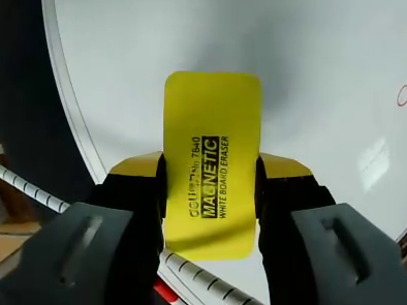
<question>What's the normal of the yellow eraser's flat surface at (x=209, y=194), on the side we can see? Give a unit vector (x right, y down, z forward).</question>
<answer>x=-0.02, y=0.20, z=-0.98</answer>
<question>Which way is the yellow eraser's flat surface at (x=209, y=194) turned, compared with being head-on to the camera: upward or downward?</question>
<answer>down</answer>
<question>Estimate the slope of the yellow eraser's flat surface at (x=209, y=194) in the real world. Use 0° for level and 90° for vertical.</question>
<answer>4°</answer>
